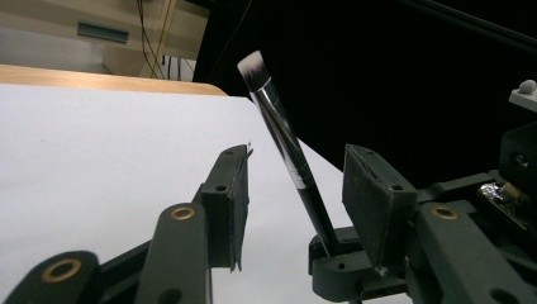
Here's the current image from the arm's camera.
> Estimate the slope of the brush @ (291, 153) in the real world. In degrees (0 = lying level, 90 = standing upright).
43°
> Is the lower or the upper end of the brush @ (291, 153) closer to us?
The upper end
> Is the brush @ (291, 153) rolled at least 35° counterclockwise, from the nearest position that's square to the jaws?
No
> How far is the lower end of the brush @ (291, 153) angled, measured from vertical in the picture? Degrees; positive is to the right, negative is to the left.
24
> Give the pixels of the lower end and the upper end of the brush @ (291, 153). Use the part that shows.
(336, 255) and (248, 54)
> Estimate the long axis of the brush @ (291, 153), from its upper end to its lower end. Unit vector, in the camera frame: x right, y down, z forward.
(0.38, 0.78, 0.49)
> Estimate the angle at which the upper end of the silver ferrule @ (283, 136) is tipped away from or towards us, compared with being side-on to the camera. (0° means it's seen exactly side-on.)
Towards us by 29°
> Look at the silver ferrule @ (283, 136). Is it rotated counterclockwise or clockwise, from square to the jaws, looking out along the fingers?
Counterclockwise
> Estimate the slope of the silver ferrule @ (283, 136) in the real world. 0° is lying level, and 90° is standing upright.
43°
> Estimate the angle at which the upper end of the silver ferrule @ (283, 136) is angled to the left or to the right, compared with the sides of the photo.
To the left by 24°
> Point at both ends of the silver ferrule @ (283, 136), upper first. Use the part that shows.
(260, 84) and (306, 187)
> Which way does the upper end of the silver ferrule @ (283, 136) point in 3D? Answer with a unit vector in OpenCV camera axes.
(-0.39, -0.78, -0.49)
